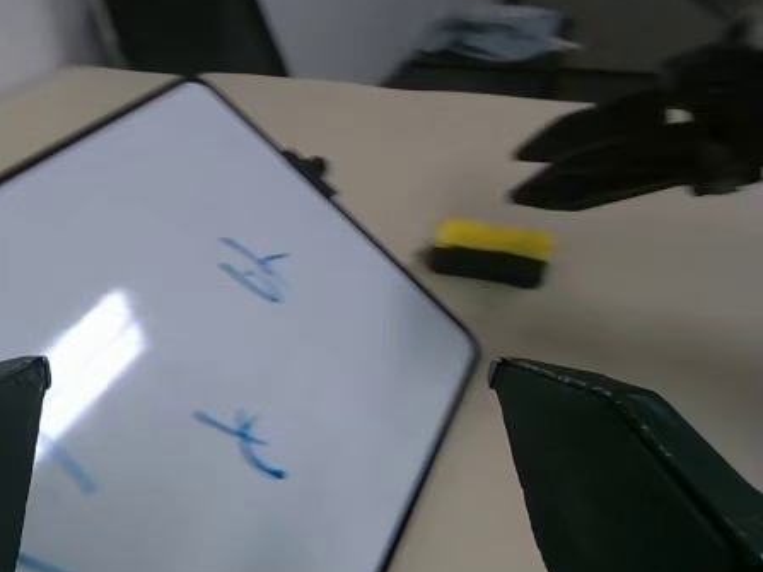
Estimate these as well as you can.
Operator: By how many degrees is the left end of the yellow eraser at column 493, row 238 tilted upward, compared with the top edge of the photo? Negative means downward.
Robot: 8
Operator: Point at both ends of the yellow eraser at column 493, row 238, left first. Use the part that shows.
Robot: column 436, row 230 and column 552, row 247
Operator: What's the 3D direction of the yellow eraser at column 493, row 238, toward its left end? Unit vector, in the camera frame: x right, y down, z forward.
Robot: (-0.96, -0.18, 0.21)
